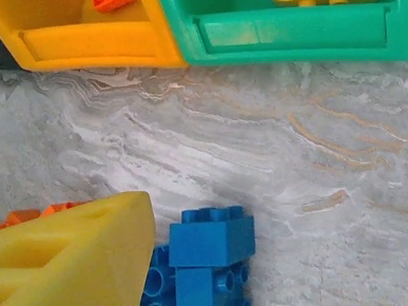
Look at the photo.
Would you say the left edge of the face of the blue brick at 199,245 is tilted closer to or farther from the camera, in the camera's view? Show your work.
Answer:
Normal (right, down, forward): x=-0.50, y=-0.08, z=-0.86
Result: farther
